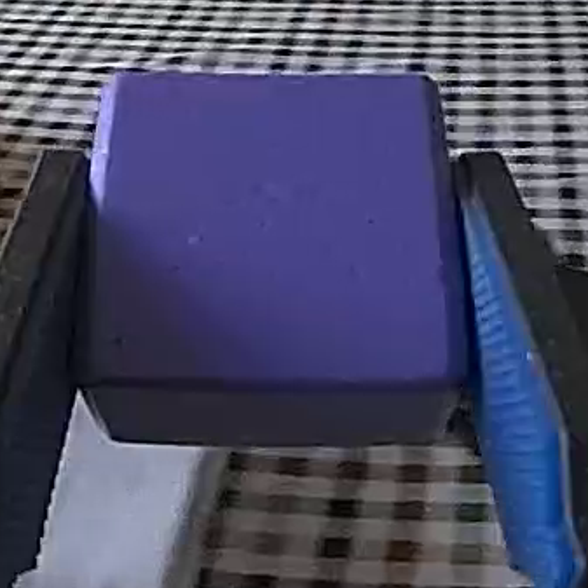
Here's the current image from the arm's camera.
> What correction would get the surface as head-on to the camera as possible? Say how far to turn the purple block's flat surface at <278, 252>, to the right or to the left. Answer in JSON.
{"turn": "right", "degrees": 2}
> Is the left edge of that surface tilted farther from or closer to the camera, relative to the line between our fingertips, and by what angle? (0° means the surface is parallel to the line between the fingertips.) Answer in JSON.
{"direction": "farther", "degrees": 3}
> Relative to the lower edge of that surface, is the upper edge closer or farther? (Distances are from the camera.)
Farther.
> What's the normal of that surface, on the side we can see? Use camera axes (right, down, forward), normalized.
(-0.02, -0.38, -0.92)
